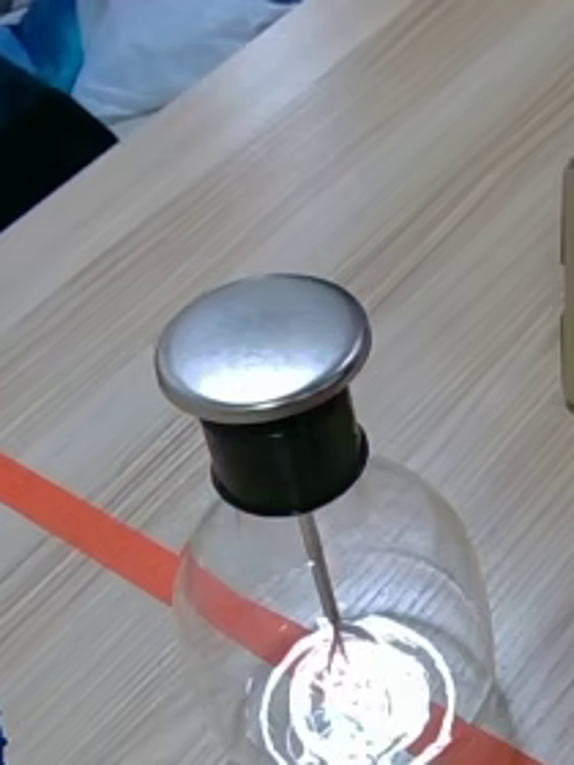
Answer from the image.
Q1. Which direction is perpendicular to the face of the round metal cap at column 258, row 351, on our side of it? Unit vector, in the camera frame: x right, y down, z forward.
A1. [-0.20, -0.74, -0.65]

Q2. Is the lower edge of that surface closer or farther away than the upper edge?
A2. closer

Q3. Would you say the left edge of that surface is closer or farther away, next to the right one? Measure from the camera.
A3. farther away

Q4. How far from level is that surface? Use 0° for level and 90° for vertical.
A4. 2 degrees

